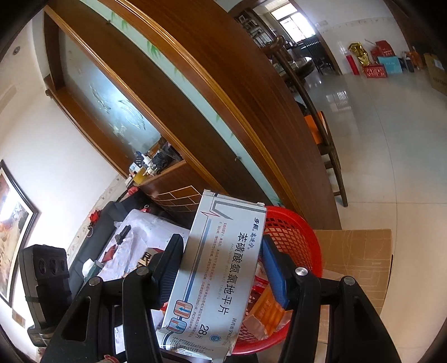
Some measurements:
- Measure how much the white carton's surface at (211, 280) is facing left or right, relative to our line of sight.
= Left by 3°
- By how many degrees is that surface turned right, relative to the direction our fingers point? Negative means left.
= -1
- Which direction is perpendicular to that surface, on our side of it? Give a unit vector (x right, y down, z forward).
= x=0.01, y=-0.51, z=-0.86
